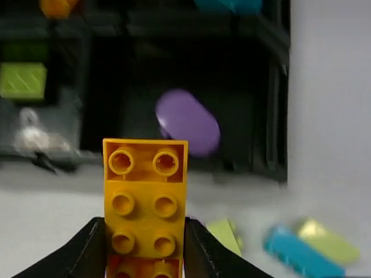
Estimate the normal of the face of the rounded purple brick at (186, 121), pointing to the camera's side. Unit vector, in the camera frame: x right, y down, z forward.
x=-0.05, y=-0.24, z=-0.97

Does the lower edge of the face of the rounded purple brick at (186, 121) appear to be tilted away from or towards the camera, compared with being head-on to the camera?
Towards

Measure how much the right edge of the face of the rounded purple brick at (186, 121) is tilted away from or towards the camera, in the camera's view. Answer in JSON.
{"direction": "towards", "degrees": 3}

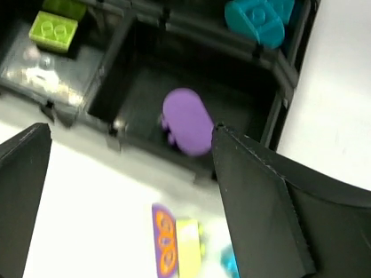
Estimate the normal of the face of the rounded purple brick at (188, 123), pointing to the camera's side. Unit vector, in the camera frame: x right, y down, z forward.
x=0.10, y=-0.18, z=-0.98

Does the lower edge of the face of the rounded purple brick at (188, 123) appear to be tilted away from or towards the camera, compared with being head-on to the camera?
Towards

